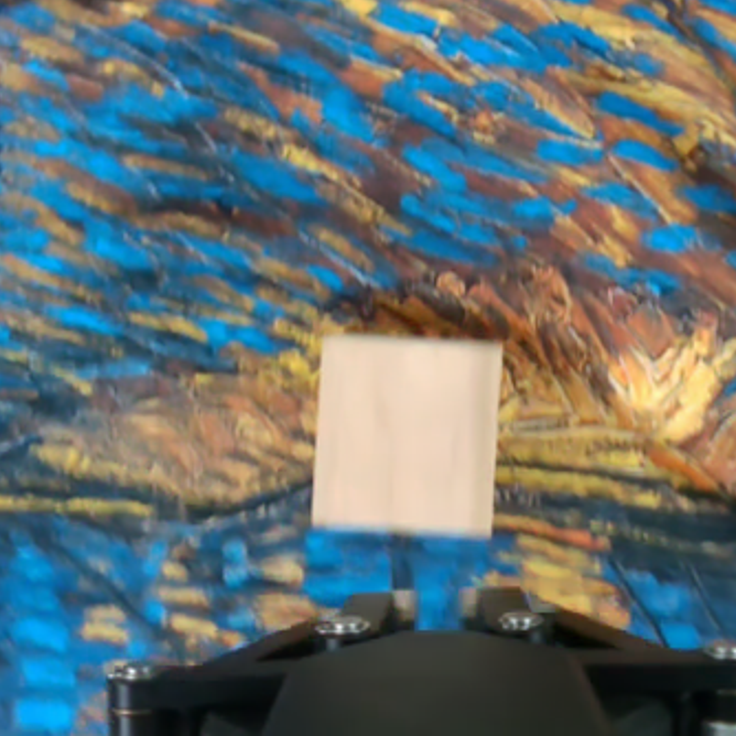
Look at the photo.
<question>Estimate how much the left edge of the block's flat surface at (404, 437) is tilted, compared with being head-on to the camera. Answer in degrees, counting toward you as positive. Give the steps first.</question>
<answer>Normal (right, down, forward): x=-0.07, y=0.03, z=-1.00
Result: -2</answer>
